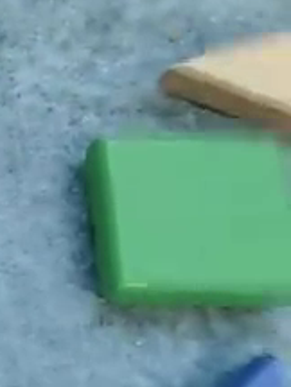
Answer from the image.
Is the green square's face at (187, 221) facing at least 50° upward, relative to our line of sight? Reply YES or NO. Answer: NO
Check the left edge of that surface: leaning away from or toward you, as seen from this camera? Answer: Toward
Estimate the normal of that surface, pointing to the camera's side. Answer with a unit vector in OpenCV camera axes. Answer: (0.37, -0.45, -0.82)
